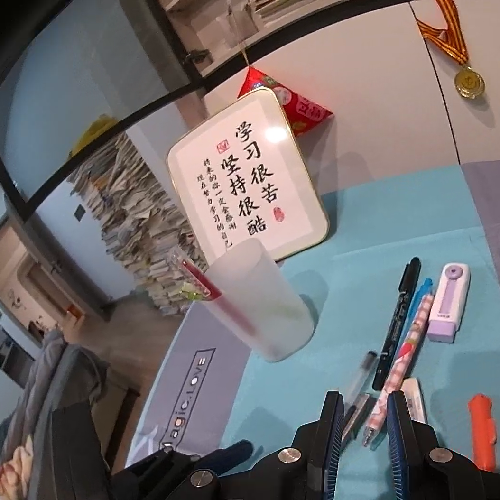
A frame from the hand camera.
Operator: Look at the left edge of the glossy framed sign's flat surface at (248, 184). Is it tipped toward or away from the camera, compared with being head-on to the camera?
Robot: Away.
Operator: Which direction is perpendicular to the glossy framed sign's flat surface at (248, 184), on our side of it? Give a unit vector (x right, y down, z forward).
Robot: [-0.40, 0.19, -0.90]
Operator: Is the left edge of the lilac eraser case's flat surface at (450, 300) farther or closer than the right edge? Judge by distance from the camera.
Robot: Farther.
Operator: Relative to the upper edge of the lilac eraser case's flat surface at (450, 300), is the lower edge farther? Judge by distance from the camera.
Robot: No.
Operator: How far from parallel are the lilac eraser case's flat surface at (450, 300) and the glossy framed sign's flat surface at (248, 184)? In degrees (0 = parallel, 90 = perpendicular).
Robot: 65 degrees.
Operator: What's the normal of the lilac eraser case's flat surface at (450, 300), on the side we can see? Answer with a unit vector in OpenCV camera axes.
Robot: [-0.58, -0.72, -0.37]
